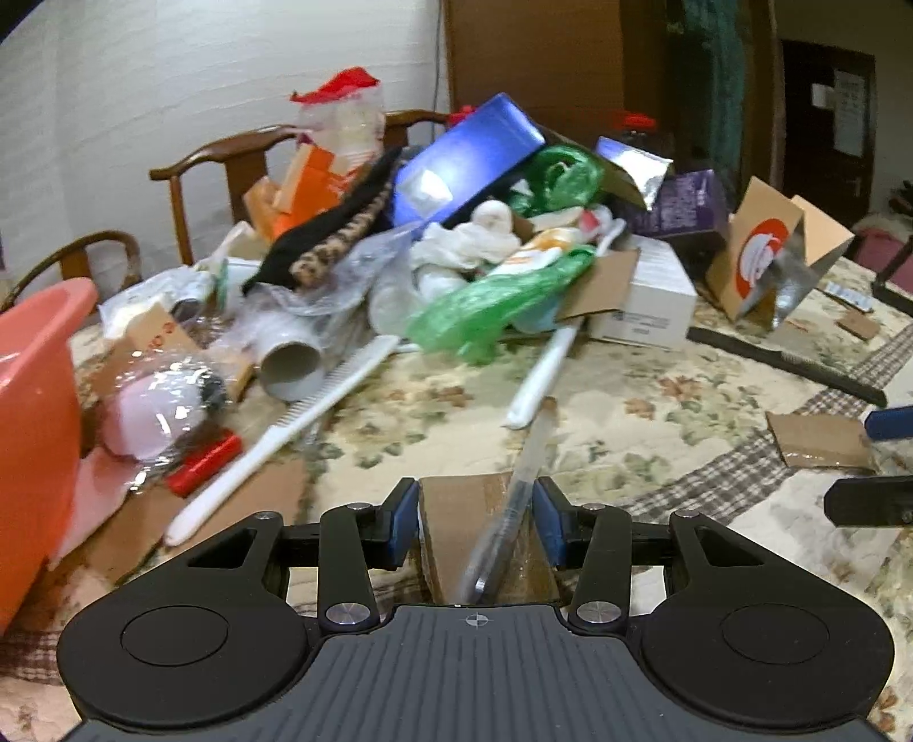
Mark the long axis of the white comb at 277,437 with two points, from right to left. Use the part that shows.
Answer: 398,336 and 164,542
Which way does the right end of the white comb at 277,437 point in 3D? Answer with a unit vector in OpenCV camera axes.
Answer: x=0.55, y=-0.55, z=0.63
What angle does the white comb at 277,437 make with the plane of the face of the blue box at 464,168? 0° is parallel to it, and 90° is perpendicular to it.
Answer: 52 degrees
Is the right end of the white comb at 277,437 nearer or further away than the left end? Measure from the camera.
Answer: further away
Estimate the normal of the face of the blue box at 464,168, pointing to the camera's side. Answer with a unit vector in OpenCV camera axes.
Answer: x=-0.14, y=0.16, z=-0.98
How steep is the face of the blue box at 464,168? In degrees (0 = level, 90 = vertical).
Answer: 66 degrees
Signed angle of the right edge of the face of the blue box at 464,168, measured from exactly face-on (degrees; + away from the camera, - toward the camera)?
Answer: -7
